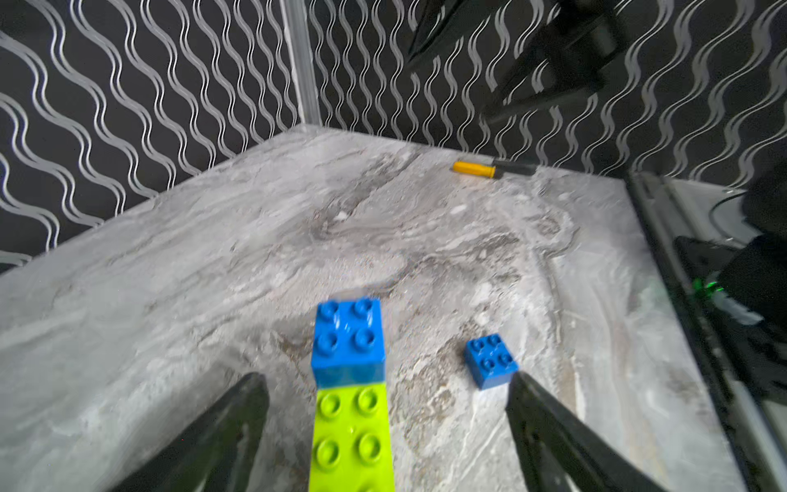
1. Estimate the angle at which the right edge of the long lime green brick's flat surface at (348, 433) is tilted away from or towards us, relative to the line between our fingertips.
0 degrees
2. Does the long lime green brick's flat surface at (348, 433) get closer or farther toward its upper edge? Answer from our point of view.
farther
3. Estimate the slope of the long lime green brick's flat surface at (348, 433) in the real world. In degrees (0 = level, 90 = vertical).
2 degrees
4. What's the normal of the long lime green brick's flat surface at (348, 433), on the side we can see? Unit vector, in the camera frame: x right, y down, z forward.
(0.02, -0.74, -0.68)
